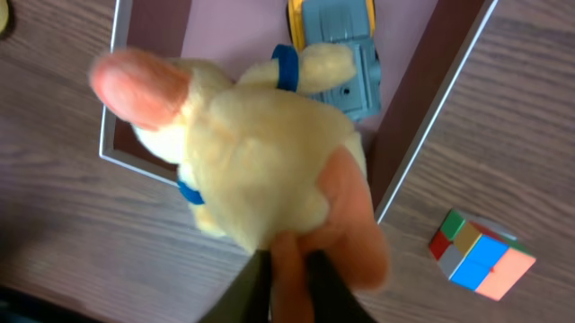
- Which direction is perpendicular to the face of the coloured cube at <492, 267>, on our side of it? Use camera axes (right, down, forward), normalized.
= x=-0.09, y=0.31, z=-0.94
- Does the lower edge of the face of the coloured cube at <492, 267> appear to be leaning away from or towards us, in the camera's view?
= away
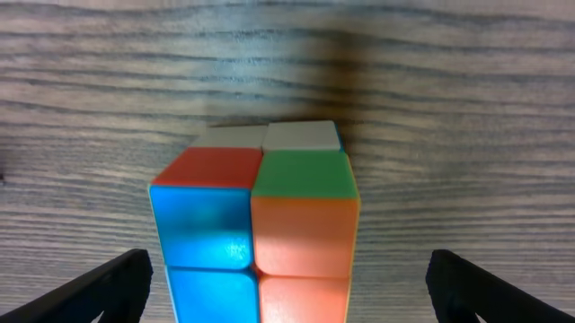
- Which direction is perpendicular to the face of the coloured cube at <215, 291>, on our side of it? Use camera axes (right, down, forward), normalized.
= x=-0.06, y=0.41, z=-0.91
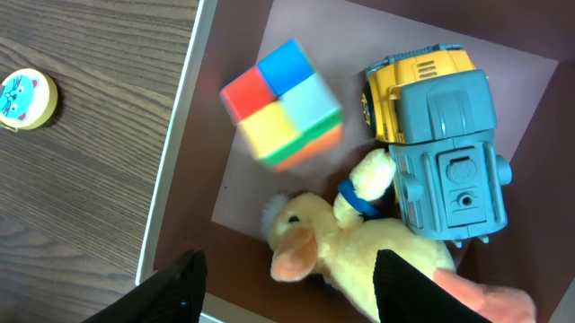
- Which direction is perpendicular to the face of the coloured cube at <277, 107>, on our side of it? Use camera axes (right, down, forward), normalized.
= x=-0.08, y=0.01, z=-1.00
